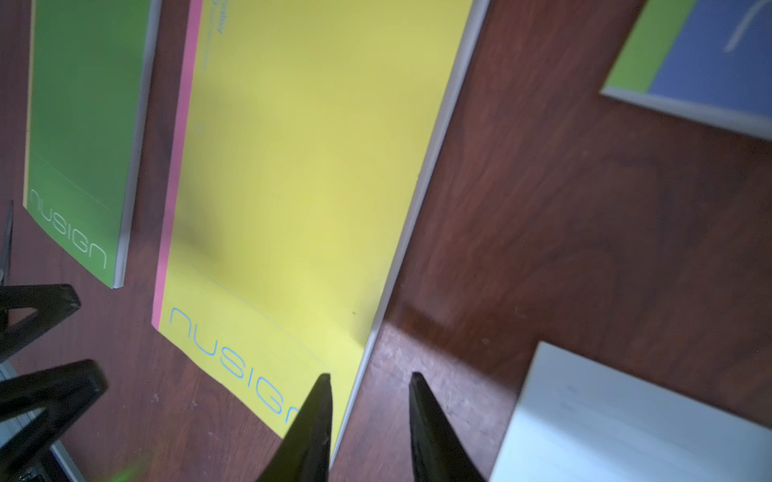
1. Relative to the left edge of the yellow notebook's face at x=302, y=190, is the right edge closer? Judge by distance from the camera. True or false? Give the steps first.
Normal (right, down, forward): (-0.36, 0.13, -0.93)
Result: True
